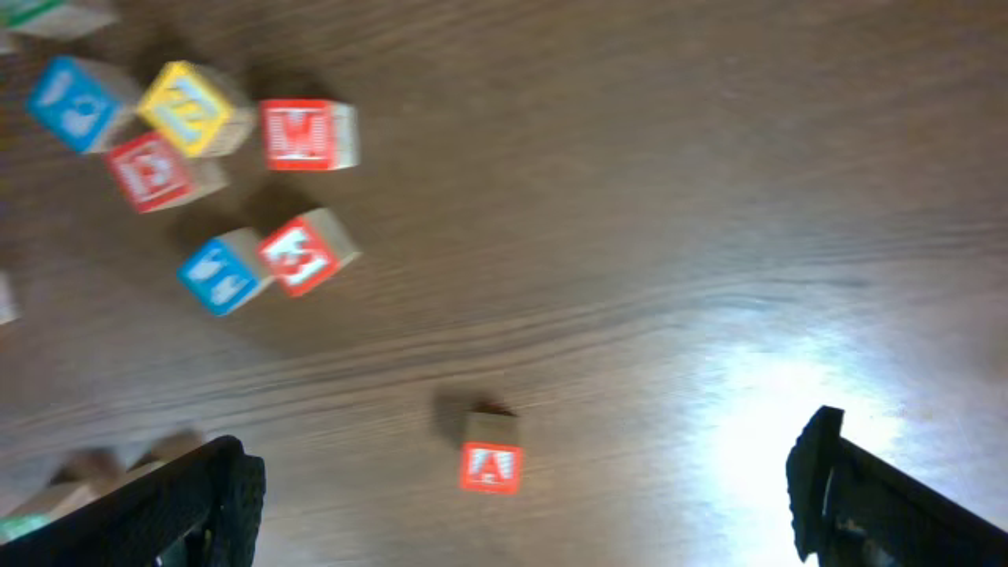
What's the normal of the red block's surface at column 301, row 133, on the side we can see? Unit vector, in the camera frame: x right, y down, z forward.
(-0.02, 0.31, -0.95)
